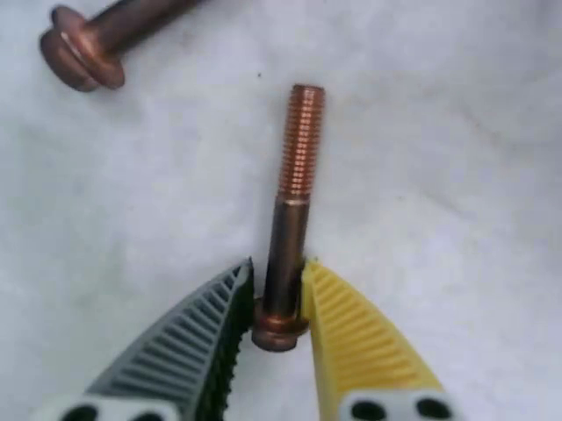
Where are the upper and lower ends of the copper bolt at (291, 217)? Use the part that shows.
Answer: (308, 85) and (274, 351)
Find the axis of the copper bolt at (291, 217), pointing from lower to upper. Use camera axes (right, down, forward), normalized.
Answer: [0.11, -0.95, -0.30]
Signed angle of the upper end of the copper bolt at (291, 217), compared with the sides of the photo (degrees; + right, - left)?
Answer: 7
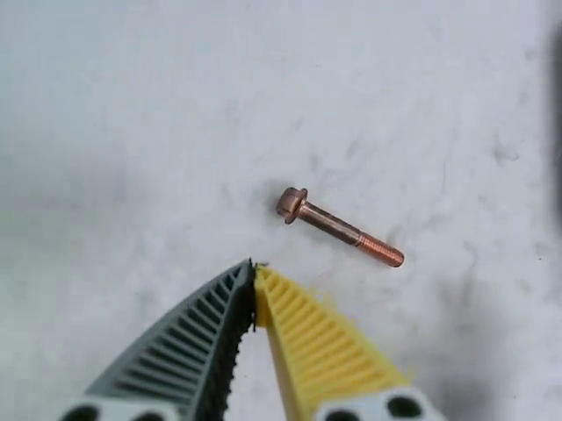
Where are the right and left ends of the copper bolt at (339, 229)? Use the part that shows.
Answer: (403, 262) and (280, 197)
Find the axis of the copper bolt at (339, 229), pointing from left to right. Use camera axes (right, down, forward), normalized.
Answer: [0.87, 0.46, 0.20]
